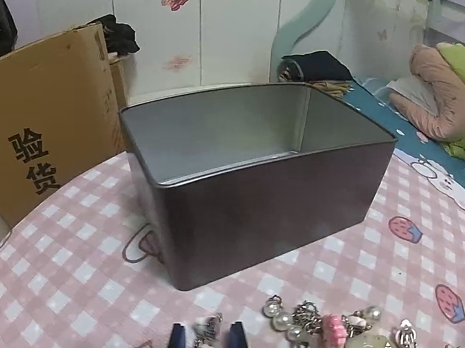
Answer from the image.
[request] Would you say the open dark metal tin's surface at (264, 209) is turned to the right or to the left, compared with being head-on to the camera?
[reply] right
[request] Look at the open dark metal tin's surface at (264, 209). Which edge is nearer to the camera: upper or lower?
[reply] upper
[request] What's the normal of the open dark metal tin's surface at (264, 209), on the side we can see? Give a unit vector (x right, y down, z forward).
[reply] x=0.44, y=0.53, z=-0.72
